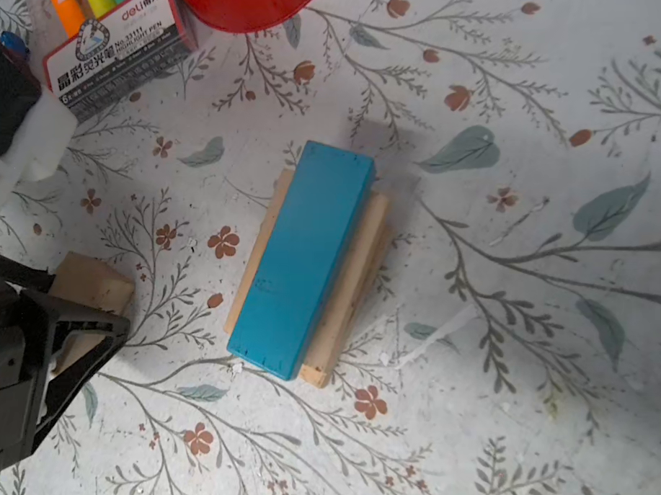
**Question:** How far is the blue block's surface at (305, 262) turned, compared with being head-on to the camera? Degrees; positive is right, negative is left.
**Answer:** -13

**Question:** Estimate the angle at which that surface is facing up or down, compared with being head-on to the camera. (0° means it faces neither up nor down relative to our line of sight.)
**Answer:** 10 deg up

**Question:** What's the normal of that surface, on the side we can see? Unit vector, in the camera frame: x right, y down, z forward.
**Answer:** [-0.18, -0.20, -0.96]

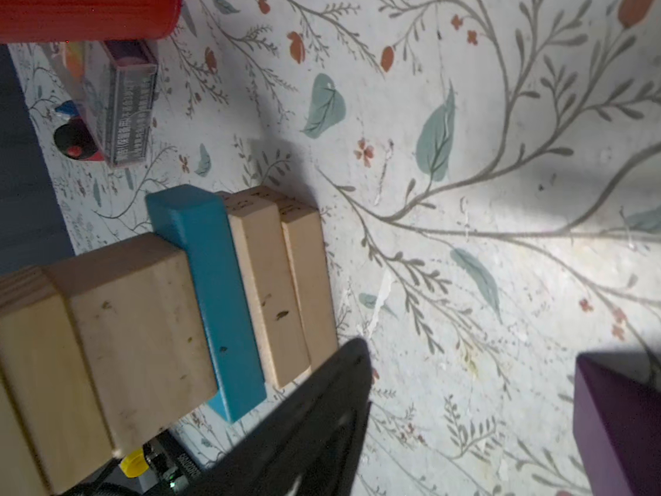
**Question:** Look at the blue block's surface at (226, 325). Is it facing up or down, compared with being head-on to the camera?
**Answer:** down

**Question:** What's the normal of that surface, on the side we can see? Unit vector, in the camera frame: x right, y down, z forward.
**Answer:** [0.49, 0.28, -0.82]

